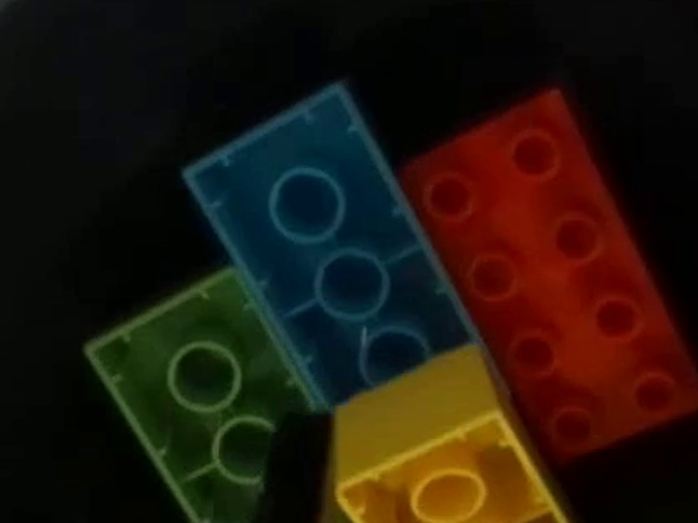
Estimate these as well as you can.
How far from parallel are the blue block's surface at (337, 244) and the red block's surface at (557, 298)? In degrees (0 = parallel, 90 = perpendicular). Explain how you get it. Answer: Normal (right, down, forward): [-0.17, 0.11, -0.98]
Other normal: [-0.13, 0.23, -0.97]
Result: 7 deg
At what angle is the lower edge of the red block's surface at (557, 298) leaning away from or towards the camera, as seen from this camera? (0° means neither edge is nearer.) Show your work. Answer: Normal (right, down, forward): [-0.13, 0.23, -0.97]
Result: 15 deg away
